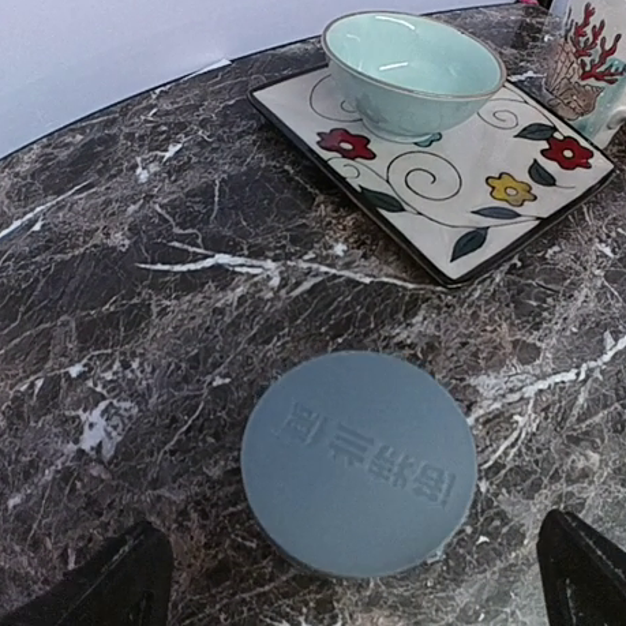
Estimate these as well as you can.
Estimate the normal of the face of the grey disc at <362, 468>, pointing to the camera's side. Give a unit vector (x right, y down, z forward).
[0.03, -0.53, -0.85]
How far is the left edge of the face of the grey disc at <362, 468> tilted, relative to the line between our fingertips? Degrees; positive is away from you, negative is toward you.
-6
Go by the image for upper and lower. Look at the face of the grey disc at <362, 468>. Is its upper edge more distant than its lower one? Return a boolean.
True
